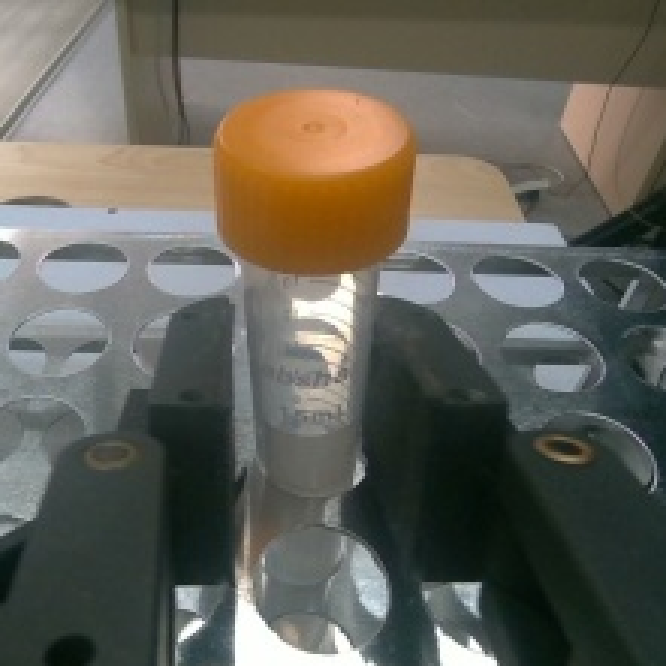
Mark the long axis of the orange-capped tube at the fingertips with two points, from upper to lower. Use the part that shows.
<312, 91> and <307, 495>

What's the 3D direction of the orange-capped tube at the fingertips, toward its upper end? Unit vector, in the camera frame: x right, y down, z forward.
[0.03, -0.69, -0.72]

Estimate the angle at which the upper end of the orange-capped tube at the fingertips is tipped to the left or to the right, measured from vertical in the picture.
1 deg right

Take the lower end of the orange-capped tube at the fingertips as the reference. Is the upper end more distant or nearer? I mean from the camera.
Nearer

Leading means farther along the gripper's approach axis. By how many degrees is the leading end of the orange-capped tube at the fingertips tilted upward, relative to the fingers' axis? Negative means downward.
-59

